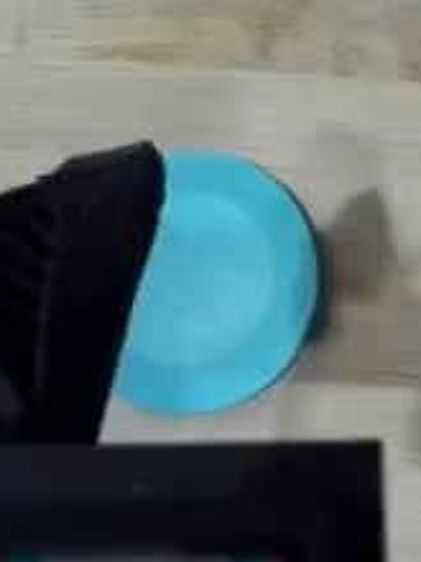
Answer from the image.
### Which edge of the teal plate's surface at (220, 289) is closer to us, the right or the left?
right

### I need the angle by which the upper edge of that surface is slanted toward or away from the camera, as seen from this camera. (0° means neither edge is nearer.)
away by 1°

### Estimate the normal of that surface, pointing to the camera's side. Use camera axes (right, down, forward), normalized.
x=-0.23, y=-0.03, z=-0.97

